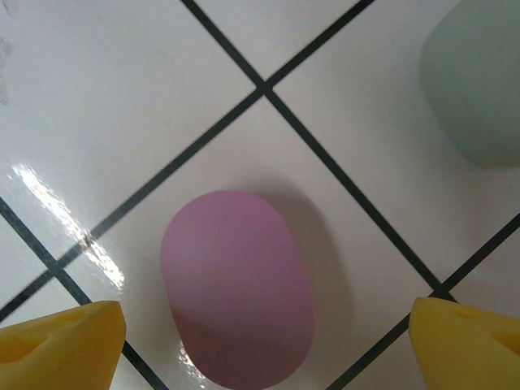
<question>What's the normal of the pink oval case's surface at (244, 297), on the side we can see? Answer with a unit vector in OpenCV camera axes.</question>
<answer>x=0.00, y=-0.02, z=-1.00</answer>
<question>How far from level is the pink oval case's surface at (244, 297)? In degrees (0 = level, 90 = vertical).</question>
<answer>2°</answer>
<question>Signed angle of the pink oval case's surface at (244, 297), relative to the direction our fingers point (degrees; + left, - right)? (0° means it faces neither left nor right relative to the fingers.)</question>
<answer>-1</answer>
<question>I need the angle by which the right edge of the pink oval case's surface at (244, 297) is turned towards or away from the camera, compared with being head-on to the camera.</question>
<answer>towards by 3°</answer>
